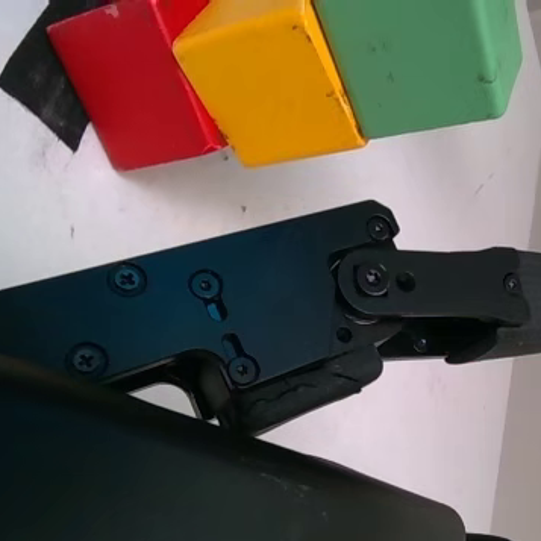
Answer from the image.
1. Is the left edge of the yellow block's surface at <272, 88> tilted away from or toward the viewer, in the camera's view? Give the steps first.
Normal (right, down, forward): x=-0.38, y=0.71, z=-0.59
Result: away
